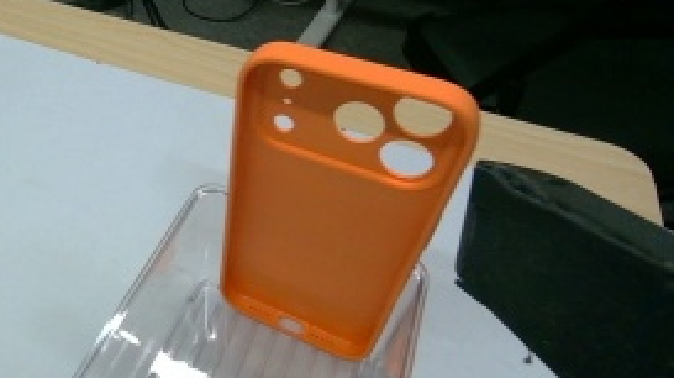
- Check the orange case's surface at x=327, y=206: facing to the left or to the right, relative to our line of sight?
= To the left
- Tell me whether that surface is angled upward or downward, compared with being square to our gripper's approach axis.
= Downward
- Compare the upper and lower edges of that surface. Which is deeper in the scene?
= The lower edge
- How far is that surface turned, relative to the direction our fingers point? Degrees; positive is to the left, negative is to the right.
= 31
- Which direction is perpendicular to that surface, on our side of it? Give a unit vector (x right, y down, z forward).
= [-0.25, 0.64, -0.73]
